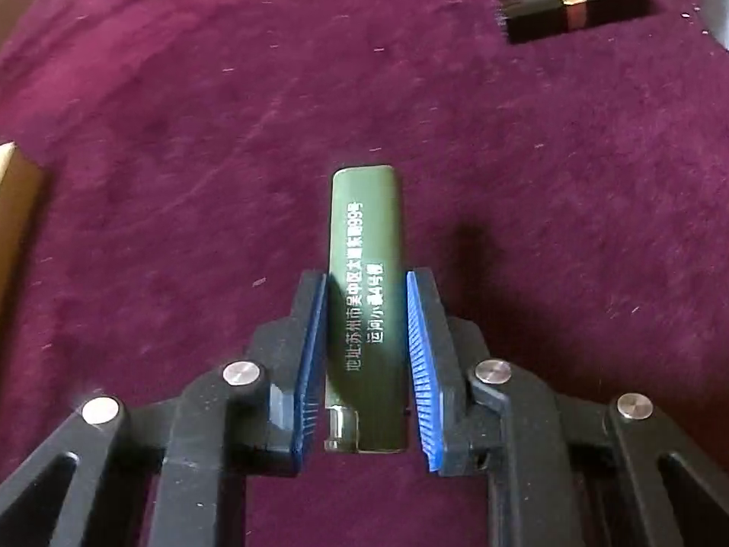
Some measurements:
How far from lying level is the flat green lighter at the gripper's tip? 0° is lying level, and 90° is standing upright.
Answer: 2 degrees.
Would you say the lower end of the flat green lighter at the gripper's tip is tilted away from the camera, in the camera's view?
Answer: No.
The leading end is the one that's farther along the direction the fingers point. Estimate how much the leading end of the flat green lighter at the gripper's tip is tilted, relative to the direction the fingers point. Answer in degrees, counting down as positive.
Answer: -42
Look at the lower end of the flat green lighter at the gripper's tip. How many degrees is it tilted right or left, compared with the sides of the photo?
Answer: 2 degrees right.
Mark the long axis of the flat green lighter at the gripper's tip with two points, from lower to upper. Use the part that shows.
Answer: (371,454) and (361,165)
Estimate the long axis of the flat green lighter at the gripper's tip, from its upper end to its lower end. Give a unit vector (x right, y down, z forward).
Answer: [0.03, 0.94, -0.34]
